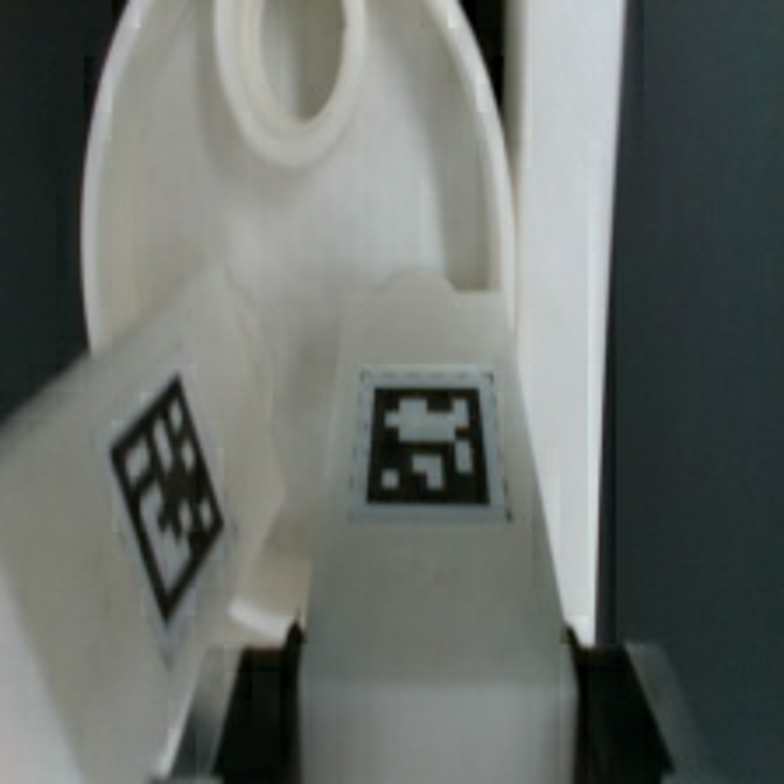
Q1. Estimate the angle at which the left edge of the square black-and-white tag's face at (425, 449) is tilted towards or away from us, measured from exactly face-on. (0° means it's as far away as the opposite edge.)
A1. Towards by 3°

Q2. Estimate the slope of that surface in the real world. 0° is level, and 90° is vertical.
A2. 69°

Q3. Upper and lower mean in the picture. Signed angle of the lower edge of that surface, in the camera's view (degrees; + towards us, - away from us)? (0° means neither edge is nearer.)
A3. 50

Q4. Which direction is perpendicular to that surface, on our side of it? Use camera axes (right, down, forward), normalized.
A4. x=-0.01, y=-0.80, z=-0.60

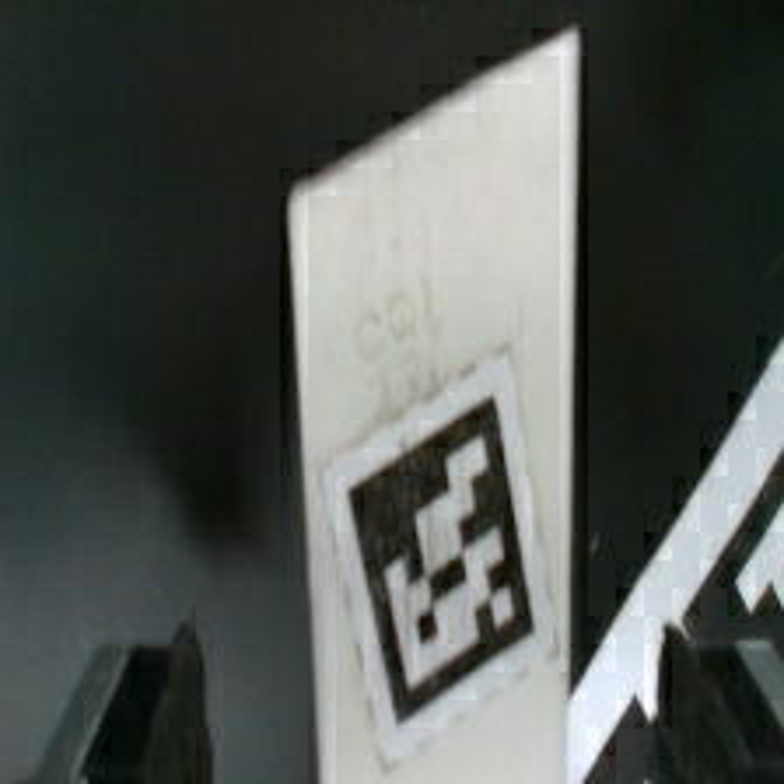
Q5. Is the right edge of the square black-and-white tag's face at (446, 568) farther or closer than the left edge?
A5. Farther

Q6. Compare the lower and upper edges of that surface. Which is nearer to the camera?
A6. Upper

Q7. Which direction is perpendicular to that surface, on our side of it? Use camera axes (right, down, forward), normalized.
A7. x=0.14, y=0.25, z=-0.96

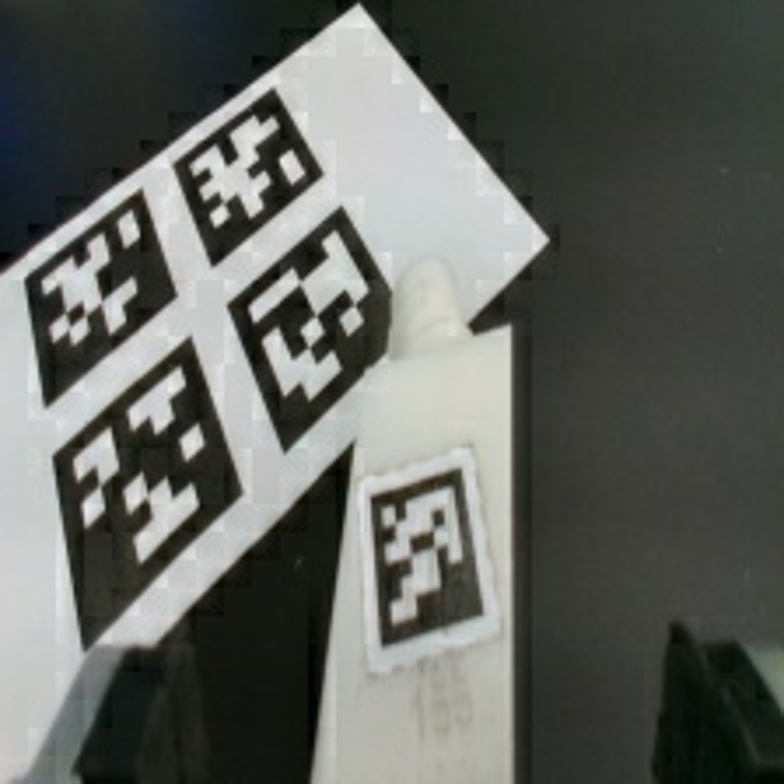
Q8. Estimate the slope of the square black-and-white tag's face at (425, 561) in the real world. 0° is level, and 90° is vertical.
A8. 1°

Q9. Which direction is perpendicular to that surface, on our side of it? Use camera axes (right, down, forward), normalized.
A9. x=-0.13, y=-0.66, z=-0.74

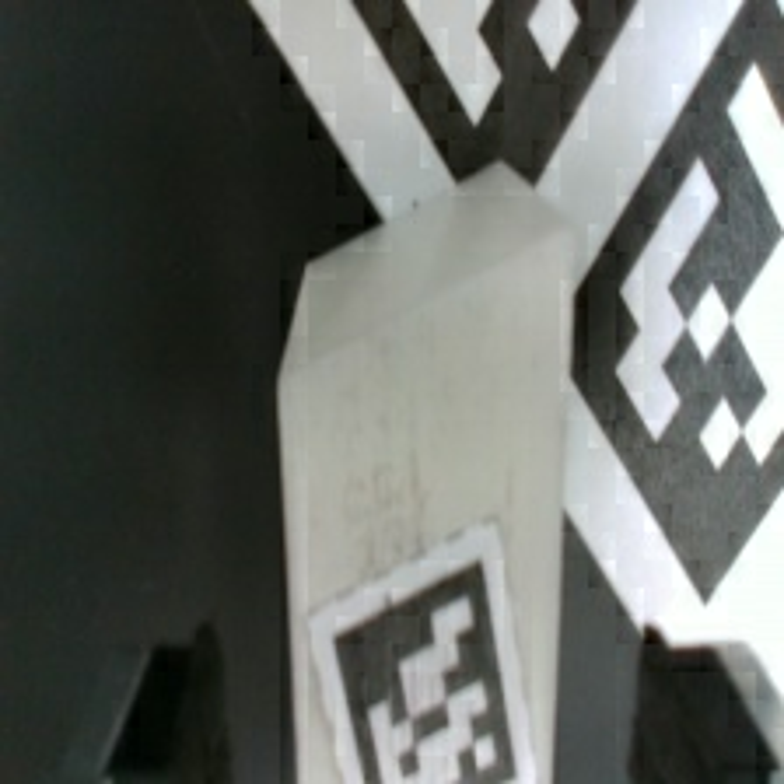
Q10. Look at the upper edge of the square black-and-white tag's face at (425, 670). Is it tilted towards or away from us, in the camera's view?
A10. Towards

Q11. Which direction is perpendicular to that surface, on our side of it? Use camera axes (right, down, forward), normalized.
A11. x=0.05, y=0.34, z=-0.94

